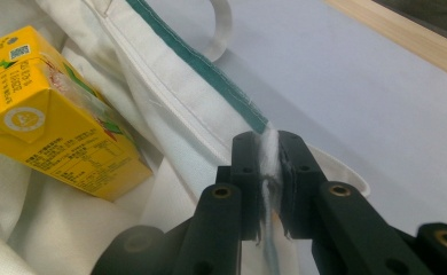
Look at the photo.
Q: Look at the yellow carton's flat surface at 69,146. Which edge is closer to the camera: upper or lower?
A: Upper
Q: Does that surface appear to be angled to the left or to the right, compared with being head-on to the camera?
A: Right
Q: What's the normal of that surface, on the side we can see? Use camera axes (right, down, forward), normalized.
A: x=0.54, y=0.66, z=-0.51
